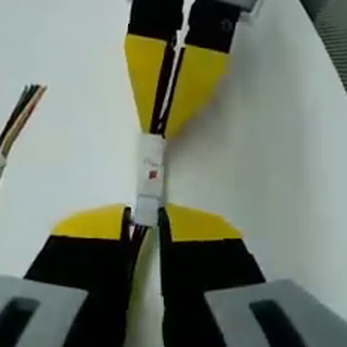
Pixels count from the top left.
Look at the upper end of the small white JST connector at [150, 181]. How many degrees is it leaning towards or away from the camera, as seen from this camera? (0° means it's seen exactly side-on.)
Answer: 32 deg away from the camera
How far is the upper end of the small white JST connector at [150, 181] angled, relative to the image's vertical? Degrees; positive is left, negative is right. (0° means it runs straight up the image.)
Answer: -4
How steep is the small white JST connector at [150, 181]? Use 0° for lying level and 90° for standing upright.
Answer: 5 deg
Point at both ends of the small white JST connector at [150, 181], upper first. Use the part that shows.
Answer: [153, 135] and [147, 226]
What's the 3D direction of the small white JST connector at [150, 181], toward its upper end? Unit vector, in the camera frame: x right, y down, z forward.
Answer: (0.00, -0.84, 0.54)
